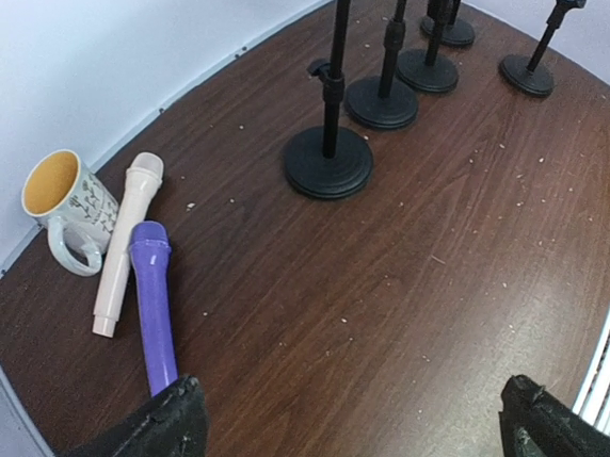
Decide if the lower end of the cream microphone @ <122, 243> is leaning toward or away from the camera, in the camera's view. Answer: Toward the camera.
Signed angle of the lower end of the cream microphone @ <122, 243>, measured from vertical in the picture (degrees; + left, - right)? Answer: 15
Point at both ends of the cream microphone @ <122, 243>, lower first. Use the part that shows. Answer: <102, 335> and <151, 153>
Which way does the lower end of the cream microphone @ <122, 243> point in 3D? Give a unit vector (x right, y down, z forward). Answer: (-0.11, 0.92, -0.38)
